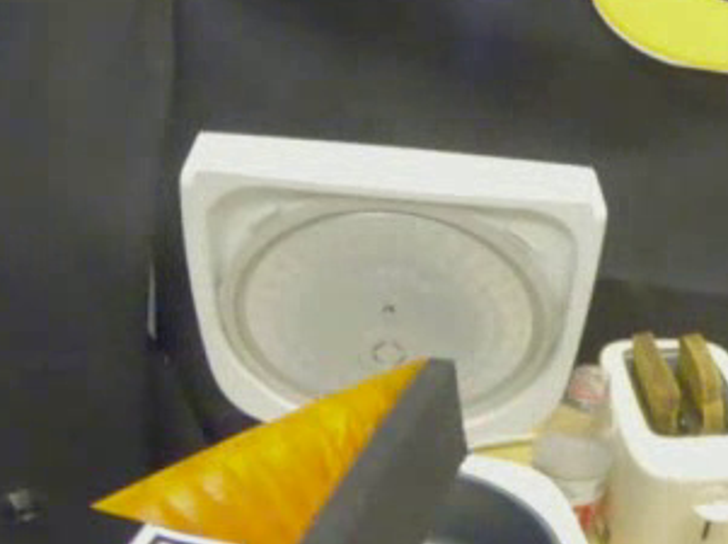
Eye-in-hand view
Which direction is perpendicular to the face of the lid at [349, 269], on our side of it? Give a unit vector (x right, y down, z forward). (-0.03, 0.66, -0.75)
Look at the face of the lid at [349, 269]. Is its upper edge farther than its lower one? no
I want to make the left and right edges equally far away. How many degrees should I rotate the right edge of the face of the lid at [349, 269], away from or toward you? turn it away from me by 4°
